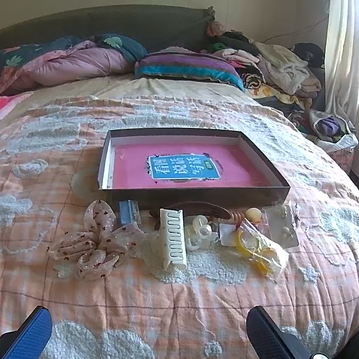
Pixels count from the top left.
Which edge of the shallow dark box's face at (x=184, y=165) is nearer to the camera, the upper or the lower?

Lower

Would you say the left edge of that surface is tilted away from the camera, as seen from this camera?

No

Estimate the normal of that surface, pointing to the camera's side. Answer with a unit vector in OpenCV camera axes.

(0.08, -0.82, -0.56)

